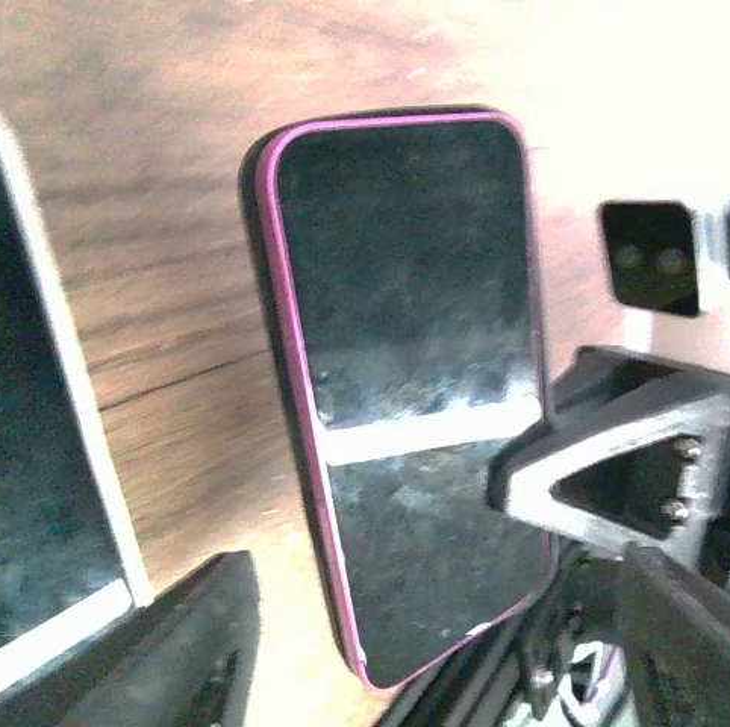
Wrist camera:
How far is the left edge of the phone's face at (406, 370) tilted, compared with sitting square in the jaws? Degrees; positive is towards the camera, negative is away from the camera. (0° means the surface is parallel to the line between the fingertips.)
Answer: 38
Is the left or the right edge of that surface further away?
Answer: Right
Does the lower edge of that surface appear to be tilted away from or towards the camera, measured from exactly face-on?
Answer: Away
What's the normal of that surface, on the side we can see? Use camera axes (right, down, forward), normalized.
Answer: [0.53, 0.19, -0.83]
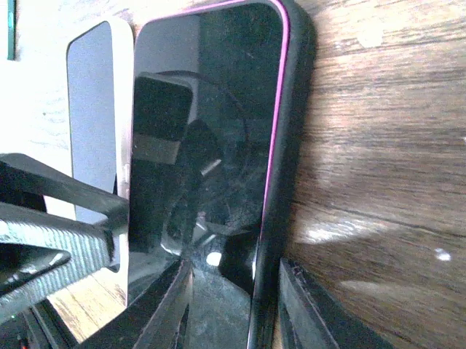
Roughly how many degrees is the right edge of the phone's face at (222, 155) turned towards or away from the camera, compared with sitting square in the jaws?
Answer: 40° towards
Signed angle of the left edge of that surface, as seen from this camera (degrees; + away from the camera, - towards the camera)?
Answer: 43
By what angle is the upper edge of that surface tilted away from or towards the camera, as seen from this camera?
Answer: 2° towards
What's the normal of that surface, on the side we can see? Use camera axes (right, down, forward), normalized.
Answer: [-0.65, 0.08, -0.75]
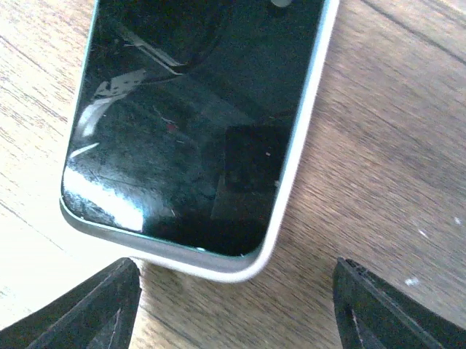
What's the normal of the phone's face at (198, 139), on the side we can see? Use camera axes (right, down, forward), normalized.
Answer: [-0.06, -0.05, -1.00]
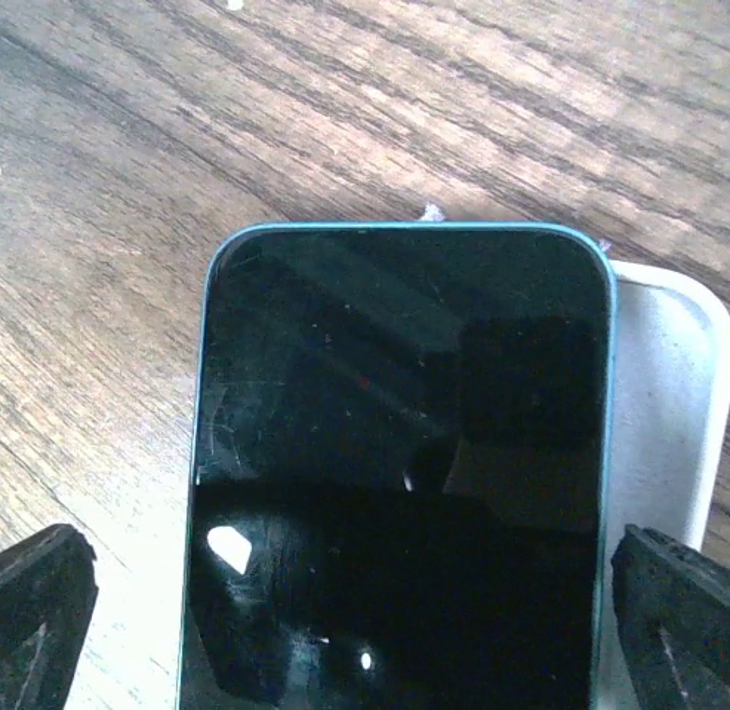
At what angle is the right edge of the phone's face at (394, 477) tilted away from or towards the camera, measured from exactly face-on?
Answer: 9° towards
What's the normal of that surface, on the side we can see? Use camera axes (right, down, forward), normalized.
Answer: [-0.20, -0.04, -0.98]
